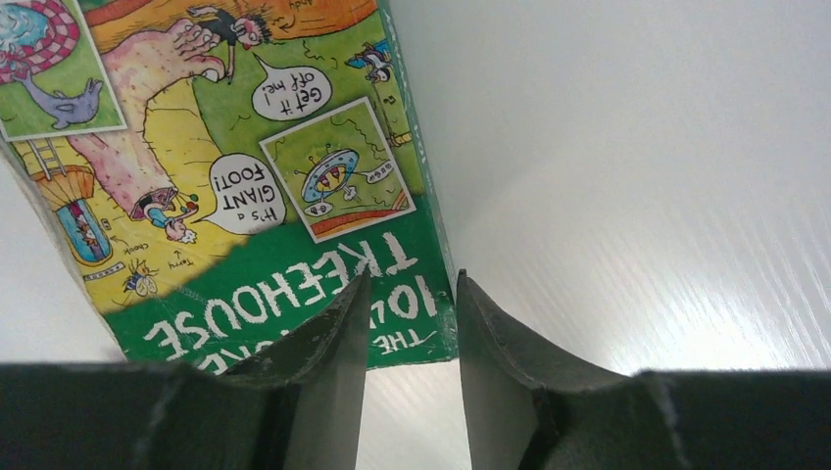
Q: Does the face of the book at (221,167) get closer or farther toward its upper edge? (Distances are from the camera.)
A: Closer
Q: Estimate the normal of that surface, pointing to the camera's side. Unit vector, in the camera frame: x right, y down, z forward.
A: [-0.03, 0.29, -0.96]
